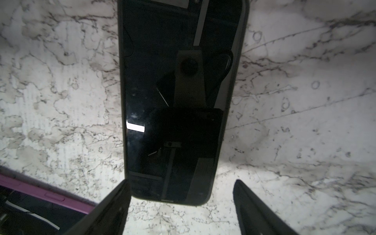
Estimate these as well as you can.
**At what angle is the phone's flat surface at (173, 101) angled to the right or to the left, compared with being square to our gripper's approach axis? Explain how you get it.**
Normal (right, down, forward): (0.00, 0.31, -0.95)
Fingers: (-0.05, -0.48, 0.88)
Result: 3 degrees left

